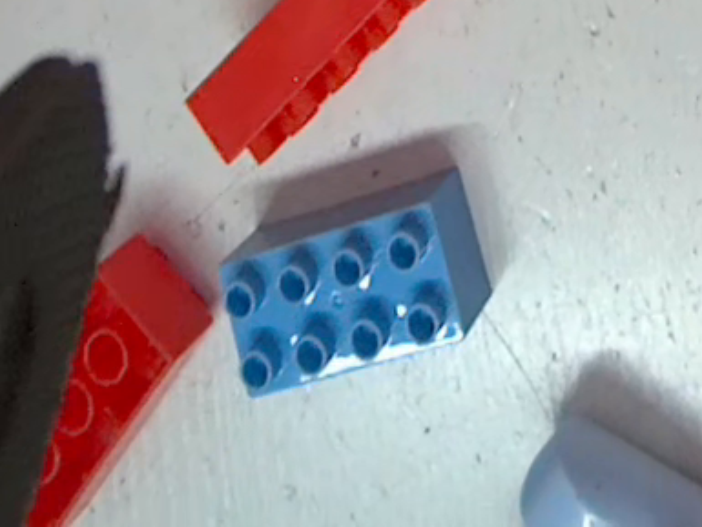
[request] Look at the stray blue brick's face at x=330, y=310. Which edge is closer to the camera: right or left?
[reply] right
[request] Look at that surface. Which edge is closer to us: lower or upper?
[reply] upper
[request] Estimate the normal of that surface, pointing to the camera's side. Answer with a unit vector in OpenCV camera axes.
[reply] (-0.42, 0.38, -0.82)
